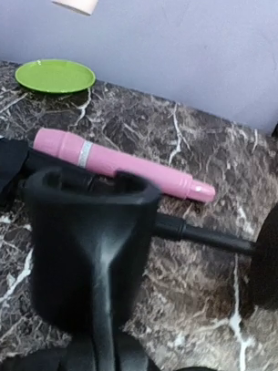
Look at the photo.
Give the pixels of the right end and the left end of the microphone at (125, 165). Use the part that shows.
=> (214, 196) and (35, 138)
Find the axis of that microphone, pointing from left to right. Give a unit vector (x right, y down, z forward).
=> (0.94, 0.30, 0.13)
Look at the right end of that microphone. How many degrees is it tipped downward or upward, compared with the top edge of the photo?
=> 18° down
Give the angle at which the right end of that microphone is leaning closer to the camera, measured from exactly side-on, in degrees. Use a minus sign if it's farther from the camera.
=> -5
